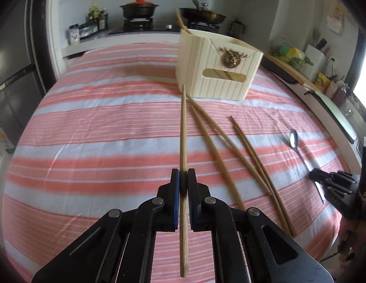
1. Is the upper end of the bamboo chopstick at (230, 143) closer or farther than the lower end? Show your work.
Ends: upper (186, 94); lower (271, 194)
Axis, lower to upper (right, down, forward): x=-0.50, y=-0.72, z=0.47
Result: Farther
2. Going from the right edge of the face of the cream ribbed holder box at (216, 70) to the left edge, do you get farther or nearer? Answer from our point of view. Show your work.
Normal (right, down, forward): x=0.13, y=0.78, z=-0.61
Result: Nearer
